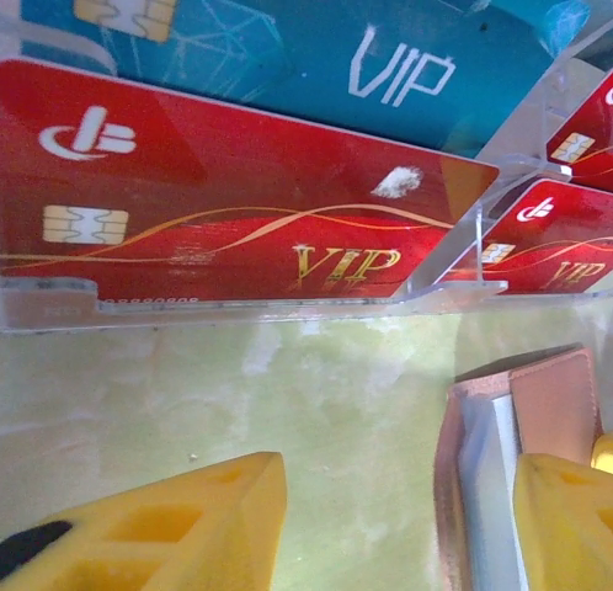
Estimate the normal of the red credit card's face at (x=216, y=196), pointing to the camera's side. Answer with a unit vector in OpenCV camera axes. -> [0.29, 0.82, -0.50]
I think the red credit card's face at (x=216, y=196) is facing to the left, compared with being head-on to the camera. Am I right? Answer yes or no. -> no
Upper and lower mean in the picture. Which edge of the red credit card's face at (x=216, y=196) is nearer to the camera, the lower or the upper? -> upper
